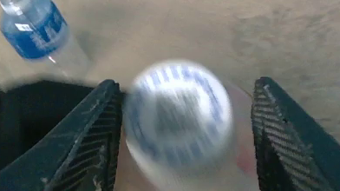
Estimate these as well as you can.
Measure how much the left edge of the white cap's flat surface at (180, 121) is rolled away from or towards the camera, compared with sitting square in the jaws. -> 8° away from the camera
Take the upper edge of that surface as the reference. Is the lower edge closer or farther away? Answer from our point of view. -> closer
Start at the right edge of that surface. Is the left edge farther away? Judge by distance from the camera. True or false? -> true
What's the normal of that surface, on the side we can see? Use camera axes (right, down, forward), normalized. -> [-0.19, -0.32, -0.93]
